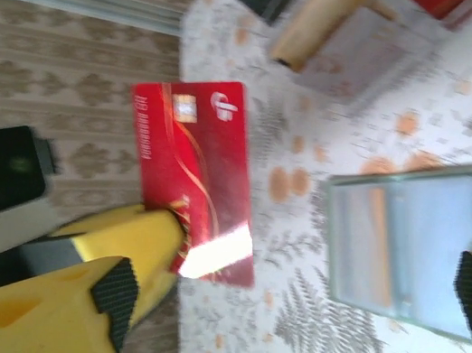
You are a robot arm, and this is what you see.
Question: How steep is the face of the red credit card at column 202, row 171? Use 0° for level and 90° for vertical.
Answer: 36 degrees.

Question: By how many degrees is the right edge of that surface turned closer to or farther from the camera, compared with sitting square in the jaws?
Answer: Closer to the camera by 22 degrees.

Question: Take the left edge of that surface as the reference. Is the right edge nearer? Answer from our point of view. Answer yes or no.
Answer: Yes.

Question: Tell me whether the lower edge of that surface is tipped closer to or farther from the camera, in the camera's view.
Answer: Farther from the camera.

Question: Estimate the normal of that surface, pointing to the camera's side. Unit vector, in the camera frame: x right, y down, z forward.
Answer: [-0.51, 0.25, -0.83]

